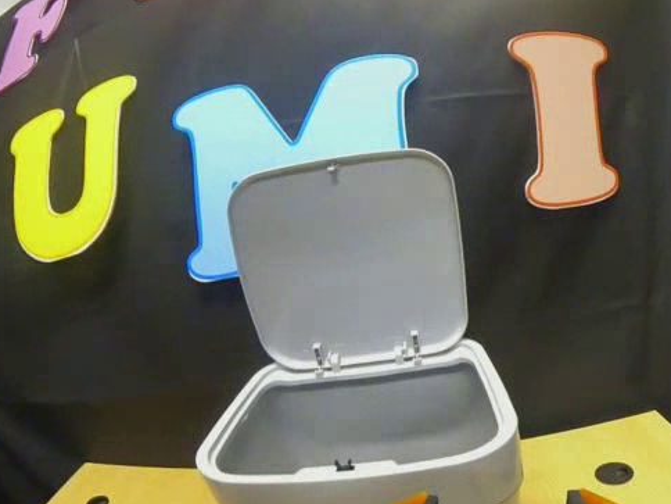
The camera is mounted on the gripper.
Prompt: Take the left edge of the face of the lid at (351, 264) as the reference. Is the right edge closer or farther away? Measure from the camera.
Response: Closer.

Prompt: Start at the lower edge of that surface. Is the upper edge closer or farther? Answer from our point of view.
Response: Closer.

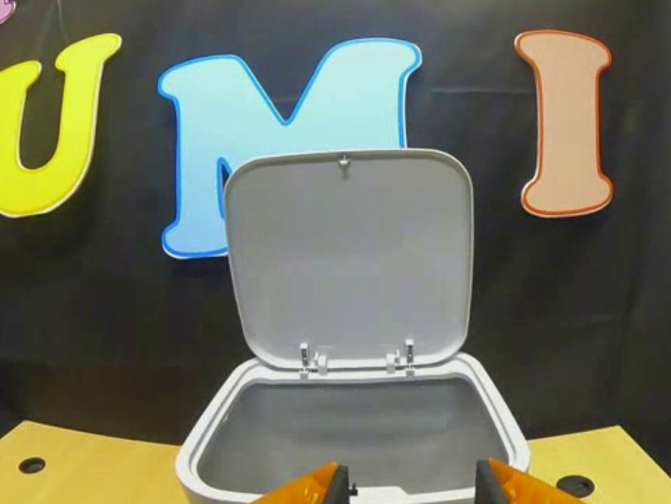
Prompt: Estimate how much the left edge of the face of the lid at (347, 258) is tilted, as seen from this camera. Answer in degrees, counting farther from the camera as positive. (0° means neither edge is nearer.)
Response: 5

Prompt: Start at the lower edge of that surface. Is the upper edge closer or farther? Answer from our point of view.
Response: Closer.

